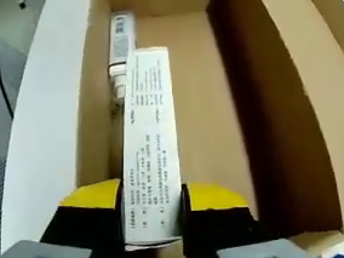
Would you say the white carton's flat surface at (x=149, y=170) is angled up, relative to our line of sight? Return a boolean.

True

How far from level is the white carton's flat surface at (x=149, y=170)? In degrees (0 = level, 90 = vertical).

8 deg.

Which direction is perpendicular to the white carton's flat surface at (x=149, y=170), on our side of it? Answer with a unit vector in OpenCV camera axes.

(0.10, -0.38, -0.92)

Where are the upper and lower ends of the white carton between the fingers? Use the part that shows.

(x=147, y=48) and (x=154, y=246)

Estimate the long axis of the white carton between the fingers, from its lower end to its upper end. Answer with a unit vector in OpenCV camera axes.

(-0.07, -0.92, 0.38)

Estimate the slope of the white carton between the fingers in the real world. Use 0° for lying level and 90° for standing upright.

0 deg.

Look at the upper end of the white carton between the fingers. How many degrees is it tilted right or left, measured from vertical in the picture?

2 deg left.

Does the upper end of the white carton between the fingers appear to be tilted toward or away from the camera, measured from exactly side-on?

Away.

